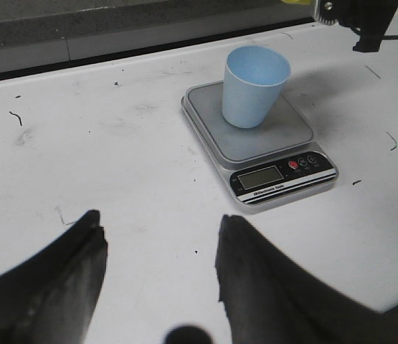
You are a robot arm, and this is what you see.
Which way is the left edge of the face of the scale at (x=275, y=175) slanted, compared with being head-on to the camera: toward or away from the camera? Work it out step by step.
Normal (right, down, forward): x=0.18, y=-0.50, z=-0.85
Result: toward

